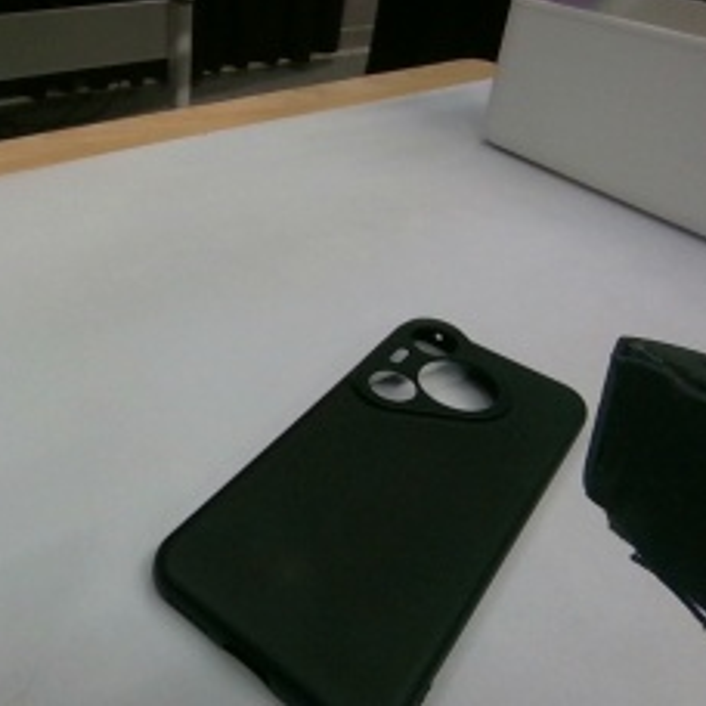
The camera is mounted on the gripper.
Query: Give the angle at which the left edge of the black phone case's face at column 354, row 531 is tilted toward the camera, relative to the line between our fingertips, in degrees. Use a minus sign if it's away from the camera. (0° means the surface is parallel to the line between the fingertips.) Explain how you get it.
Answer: Normal (right, down, forward): (0.18, -0.76, -0.62)
Line between the fingertips: (0.97, 0.00, 0.23)
Result: 2
